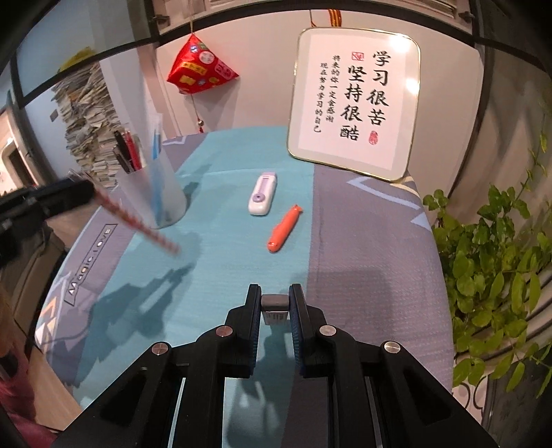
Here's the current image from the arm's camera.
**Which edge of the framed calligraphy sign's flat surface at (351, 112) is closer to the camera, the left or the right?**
Right.

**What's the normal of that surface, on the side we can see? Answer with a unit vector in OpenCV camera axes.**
x=-0.49, y=0.33, z=-0.81

